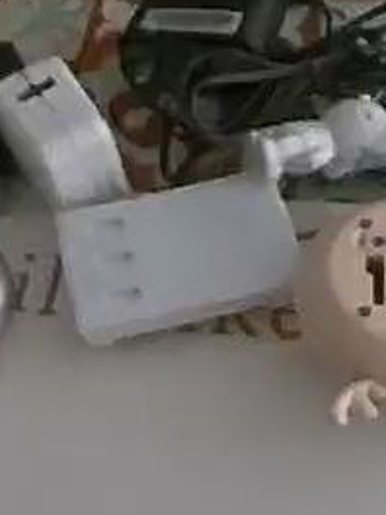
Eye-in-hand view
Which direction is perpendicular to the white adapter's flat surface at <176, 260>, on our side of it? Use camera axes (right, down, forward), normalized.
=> [-0.14, -0.52, -0.85]
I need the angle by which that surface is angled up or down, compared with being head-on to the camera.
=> 31° up.
